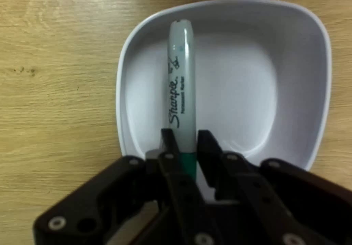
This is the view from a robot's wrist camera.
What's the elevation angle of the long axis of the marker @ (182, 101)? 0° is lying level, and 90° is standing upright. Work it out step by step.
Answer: Ends: upper (177, 20); lower (187, 179)
Axis, lower to upper (right, down, forward): x=-0.06, y=-1.00, z=0.01
Up: x=0.21, y=0.29, z=-0.93
Result: 18°
